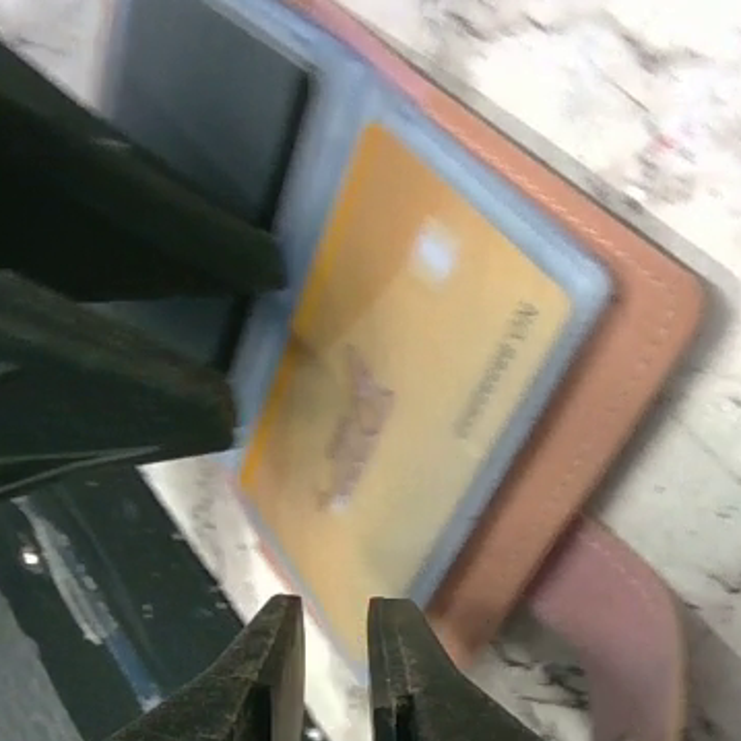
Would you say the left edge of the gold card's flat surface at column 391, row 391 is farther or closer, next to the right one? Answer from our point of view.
Farther.

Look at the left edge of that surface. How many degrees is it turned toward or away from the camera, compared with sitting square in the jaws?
Away from the camera by 49 degrees.

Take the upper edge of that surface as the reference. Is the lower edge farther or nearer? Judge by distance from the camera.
Farther.

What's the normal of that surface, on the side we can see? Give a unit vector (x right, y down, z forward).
x=-0.76, y=0.08, z=-0.65

